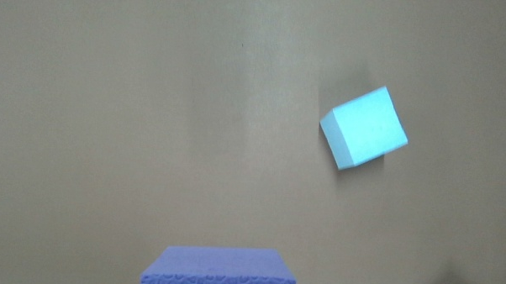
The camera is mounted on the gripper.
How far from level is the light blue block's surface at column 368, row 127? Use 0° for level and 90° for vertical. 0°
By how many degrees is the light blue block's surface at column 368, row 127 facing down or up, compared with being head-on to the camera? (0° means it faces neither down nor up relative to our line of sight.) 10° up
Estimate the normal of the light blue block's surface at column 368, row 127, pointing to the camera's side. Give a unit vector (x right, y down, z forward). [0.02, -0.13, -0.99]
